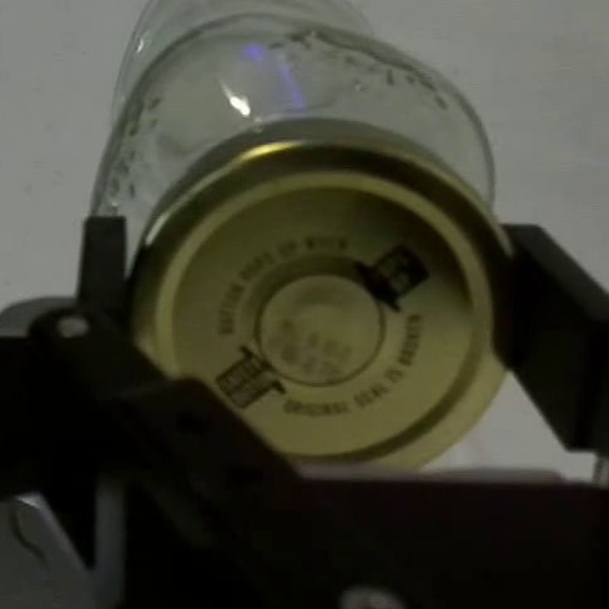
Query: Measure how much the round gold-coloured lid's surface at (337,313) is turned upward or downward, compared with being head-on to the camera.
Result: down by 16°
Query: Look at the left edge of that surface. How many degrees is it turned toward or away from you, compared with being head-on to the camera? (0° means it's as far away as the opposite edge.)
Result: toward by 9°
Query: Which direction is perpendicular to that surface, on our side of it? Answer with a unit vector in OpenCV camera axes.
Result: [0.12, 0.27, -0.96]
